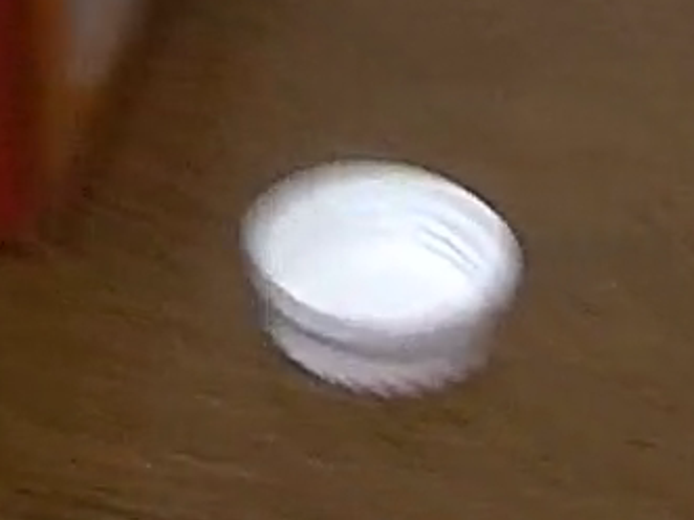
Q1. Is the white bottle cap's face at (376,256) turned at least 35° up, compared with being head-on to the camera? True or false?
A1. True

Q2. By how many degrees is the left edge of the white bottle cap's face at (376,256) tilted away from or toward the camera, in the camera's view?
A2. 0°

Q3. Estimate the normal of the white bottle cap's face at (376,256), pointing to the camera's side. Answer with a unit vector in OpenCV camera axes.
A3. x=-0.01, y=-0.76, z=-0.65

